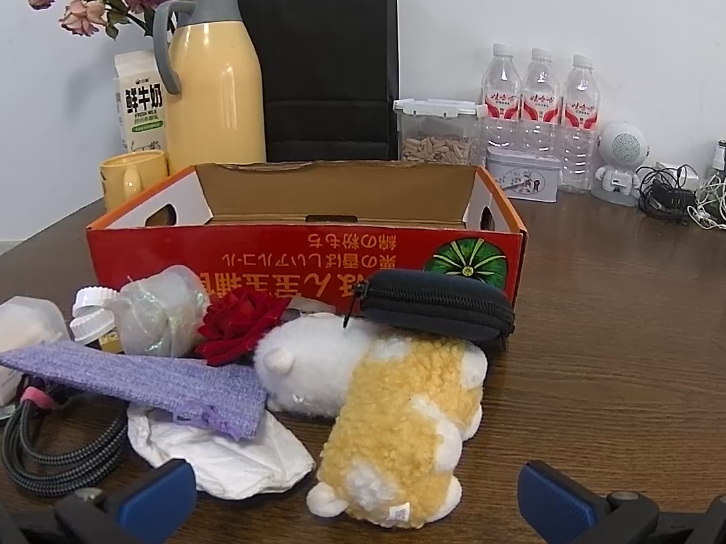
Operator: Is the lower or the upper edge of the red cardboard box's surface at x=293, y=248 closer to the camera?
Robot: Upper.
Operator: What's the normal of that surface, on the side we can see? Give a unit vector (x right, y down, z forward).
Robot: [-0.05, 0.44, -0.90]
